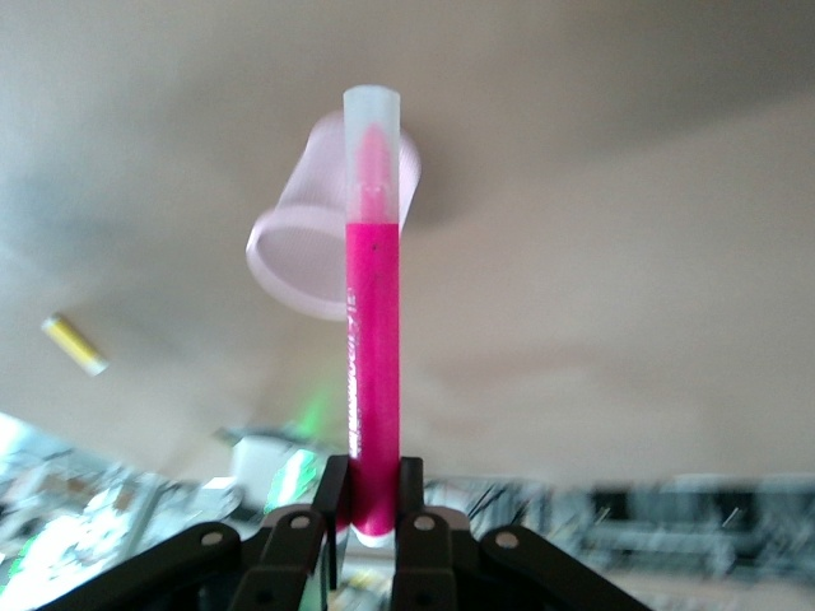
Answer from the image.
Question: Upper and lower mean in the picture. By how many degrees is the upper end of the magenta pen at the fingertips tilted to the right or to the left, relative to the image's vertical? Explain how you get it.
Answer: Ends: upper (373, 86); lower (373, 545)
Result: 0 deg

